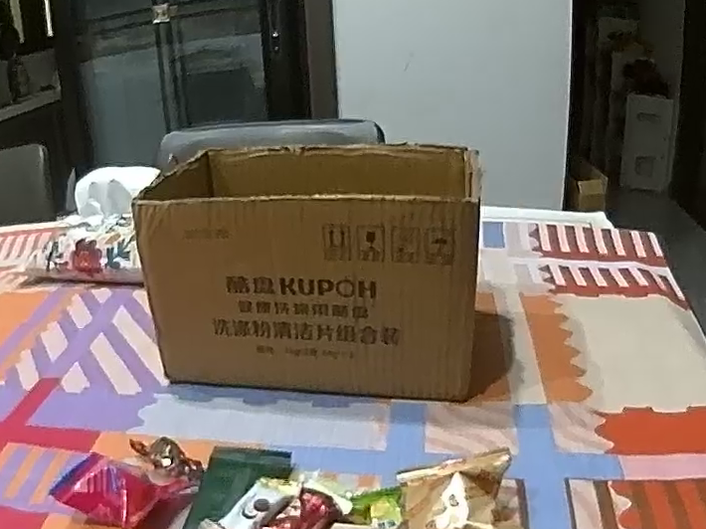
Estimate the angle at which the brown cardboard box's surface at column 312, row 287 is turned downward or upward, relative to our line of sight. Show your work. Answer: Normal (right, down, forward): x=-0.17, y=0.42, z=-0.89
Result: down by 28 deg
